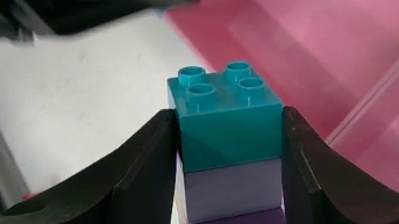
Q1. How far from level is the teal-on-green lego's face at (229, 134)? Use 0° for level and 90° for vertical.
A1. 55°.

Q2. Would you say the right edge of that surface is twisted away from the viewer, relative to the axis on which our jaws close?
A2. Yes.

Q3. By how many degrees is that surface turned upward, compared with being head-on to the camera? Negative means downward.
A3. -30

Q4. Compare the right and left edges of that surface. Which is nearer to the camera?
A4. Left.

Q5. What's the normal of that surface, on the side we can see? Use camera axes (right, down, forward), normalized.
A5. (0.15, 0.45, -0.88)

